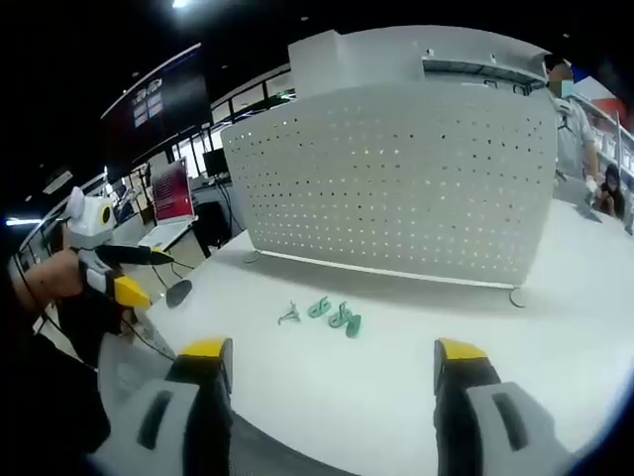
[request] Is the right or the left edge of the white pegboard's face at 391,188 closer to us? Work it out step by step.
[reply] Normal (right, down, forward): [-0.47, 0.50, -0.73]
Result: Right.
